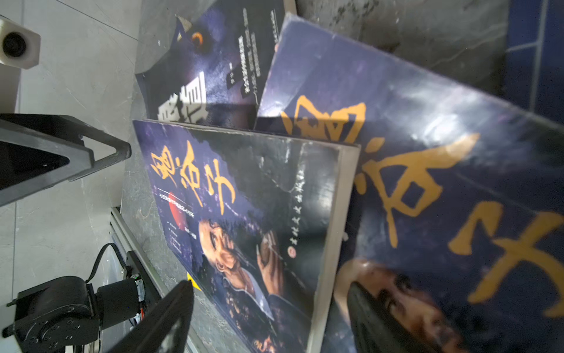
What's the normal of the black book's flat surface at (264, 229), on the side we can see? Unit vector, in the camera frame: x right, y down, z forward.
(-0.63, 0.19, -0.75)
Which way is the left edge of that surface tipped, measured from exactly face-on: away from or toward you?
away from me
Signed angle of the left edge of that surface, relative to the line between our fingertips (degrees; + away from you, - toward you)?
43
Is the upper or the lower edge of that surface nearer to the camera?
the upper edge
